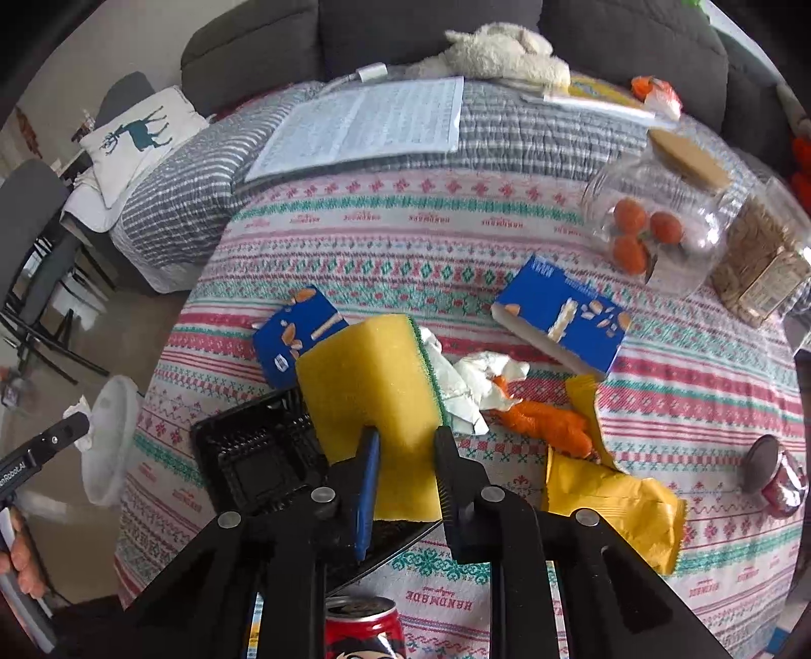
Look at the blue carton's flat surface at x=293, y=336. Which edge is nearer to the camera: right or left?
the right edge
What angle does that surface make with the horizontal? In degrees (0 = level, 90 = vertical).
1°
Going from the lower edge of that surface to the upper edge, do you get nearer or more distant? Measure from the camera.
more distant
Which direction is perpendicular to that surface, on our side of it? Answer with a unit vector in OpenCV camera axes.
[-0.16, -0.50, -0.85]
